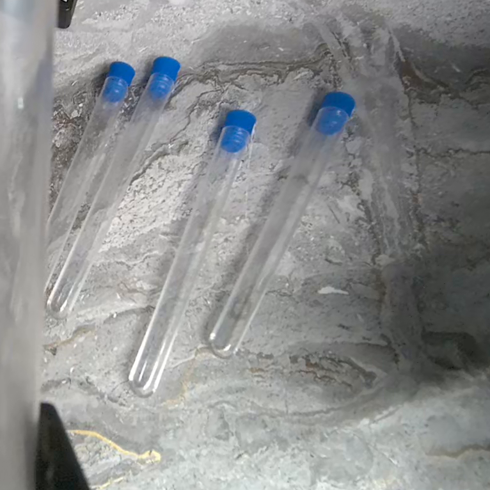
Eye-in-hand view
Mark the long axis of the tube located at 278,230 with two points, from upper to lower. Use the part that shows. 345,93 and 217,355
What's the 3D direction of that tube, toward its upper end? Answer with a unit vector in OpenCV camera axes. x=0.41, y=-0.84, z=0.35
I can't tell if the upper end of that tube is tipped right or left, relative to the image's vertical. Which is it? Right.
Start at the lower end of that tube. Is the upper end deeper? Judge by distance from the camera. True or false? True.
